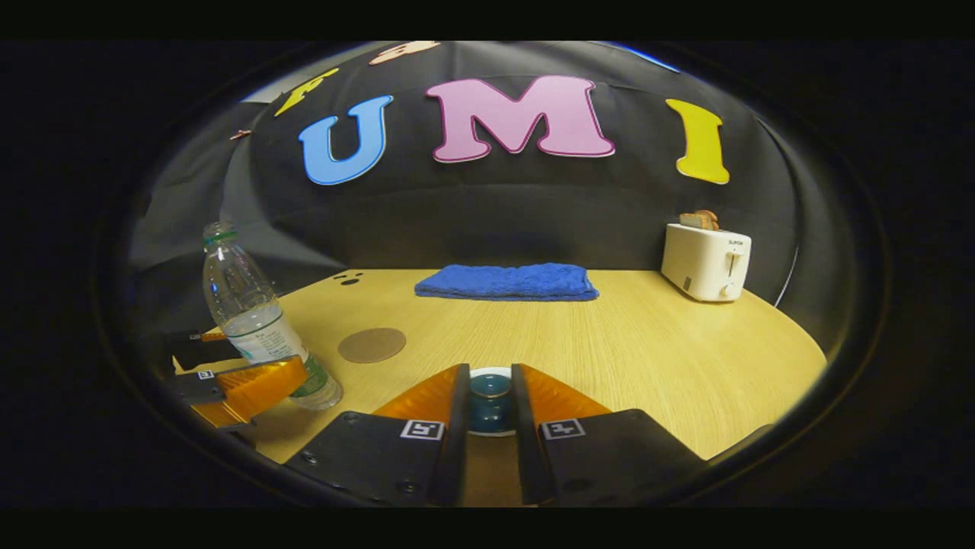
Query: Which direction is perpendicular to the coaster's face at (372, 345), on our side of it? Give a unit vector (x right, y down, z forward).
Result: [-0.07, -0.95, -0.32]
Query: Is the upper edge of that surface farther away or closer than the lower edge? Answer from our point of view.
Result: farther away
